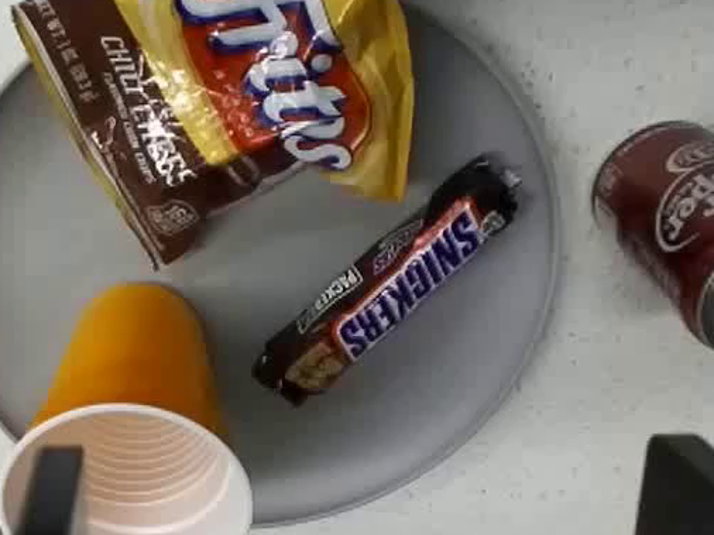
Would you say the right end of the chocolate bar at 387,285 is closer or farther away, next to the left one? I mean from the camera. closer
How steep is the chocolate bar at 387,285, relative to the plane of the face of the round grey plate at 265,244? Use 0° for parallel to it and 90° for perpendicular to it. 1°
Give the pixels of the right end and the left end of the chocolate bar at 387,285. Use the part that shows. 510,170 and 271,394
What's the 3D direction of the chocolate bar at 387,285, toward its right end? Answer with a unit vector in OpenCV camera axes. (0.70, -0.68, -0.22)
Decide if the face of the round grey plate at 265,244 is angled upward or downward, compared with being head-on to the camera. down
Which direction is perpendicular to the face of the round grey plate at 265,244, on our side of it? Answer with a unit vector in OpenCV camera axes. (0.16, 0.44, -0.88)
